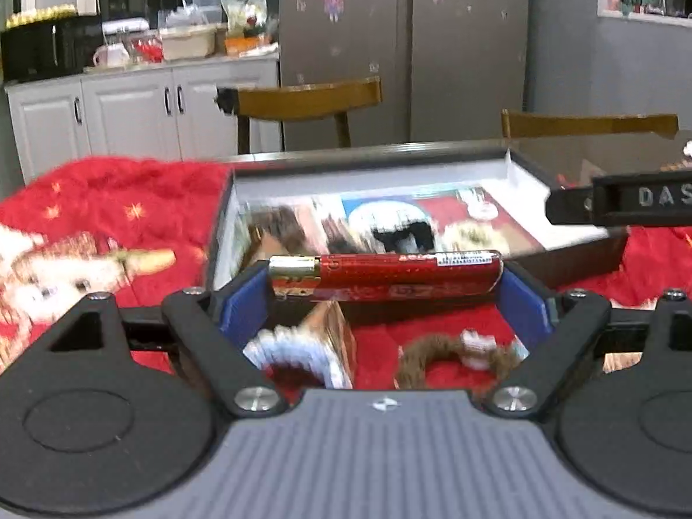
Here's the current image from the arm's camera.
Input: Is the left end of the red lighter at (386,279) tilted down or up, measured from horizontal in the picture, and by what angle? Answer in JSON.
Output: {"direction": "down", "degrees": 1}
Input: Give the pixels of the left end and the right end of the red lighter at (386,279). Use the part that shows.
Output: (269,278) and (504,274)
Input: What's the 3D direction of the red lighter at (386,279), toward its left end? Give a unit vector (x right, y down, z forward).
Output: x=-1.00, y=0.00, z=0.00
